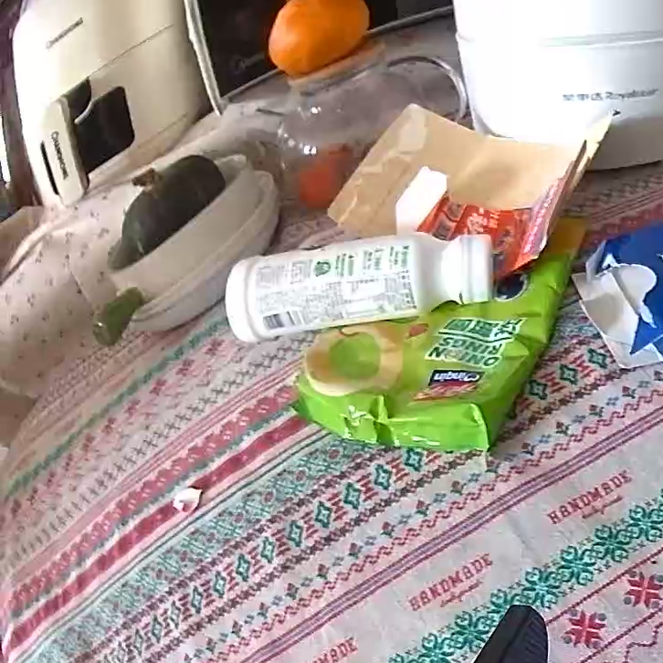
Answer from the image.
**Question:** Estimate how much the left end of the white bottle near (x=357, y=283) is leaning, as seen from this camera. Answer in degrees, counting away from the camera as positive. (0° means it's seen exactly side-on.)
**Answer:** 17

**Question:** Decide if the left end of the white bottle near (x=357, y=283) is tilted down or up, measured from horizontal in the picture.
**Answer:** Down

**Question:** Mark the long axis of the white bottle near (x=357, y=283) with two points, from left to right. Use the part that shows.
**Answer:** (x=225, y=313) and (x=493, y=264)

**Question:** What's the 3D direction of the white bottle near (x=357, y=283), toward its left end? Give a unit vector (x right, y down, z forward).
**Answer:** (-0.94, 0.13, 0.32)

